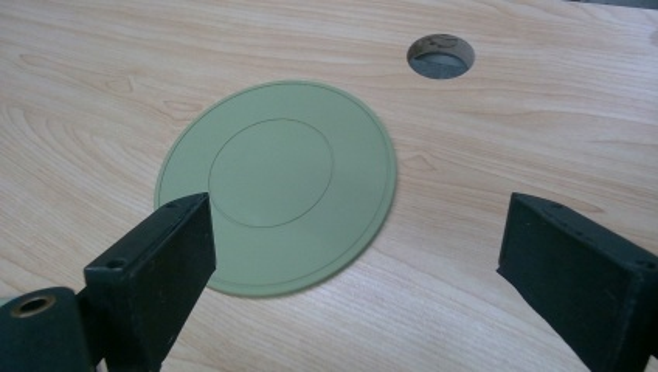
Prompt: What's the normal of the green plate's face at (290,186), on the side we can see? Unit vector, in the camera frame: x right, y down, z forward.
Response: [-0.14, -0.47, -0.87]

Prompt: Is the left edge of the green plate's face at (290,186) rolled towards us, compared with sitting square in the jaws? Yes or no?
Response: no

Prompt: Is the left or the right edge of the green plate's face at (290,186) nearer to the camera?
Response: right

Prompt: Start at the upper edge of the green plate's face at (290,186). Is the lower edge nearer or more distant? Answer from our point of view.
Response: nearer

